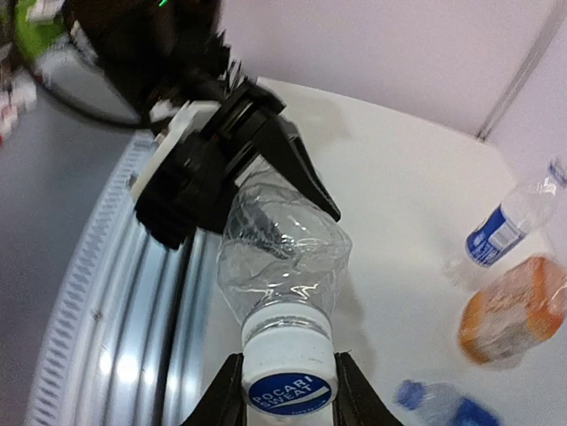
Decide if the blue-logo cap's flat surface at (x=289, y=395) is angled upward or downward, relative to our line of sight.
Down

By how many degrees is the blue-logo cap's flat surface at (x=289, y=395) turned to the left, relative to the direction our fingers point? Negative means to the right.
0

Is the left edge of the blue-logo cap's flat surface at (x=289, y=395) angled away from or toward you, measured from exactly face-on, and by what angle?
1° toward

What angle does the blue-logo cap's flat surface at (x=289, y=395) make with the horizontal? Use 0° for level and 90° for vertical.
58°

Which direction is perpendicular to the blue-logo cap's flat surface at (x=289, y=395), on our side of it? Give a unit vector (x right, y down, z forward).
(-0.01, 0.33, -0.94)

